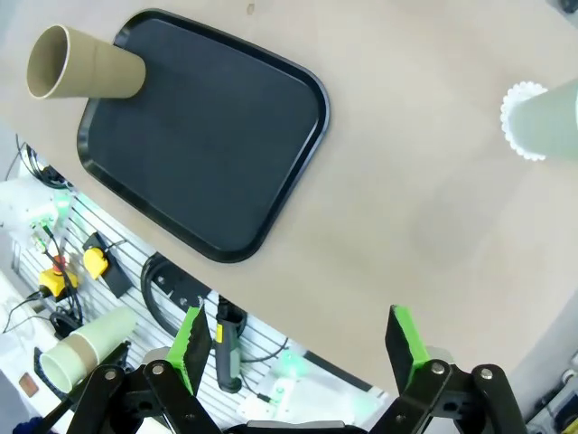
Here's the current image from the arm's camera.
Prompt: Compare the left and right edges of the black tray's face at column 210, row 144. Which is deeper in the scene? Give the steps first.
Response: Normal (right, down, forward): [-0.21, 0.21, -0.96]
Result: Left

